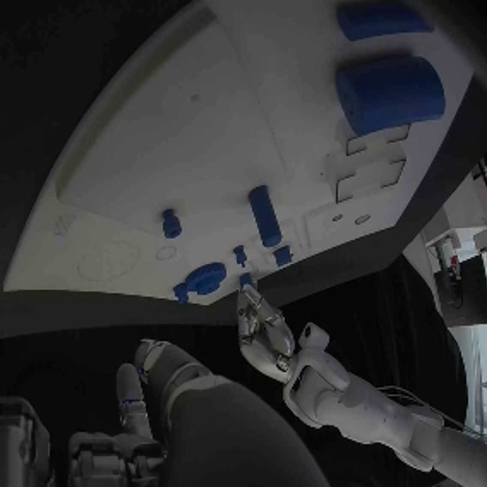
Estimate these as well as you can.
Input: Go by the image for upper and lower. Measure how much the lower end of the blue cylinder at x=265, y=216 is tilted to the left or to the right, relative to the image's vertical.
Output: Right by 18°.
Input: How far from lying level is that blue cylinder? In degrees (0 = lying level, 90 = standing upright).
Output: 89°.
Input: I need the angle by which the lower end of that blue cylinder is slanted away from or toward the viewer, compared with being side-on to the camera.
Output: Toward by 24°.
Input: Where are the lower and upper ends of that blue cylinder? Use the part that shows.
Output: x=274, y=245 and x=255, y=187
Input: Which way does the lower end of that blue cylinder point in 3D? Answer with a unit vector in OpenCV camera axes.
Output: x=0.30, y=0.89, z=-0.35
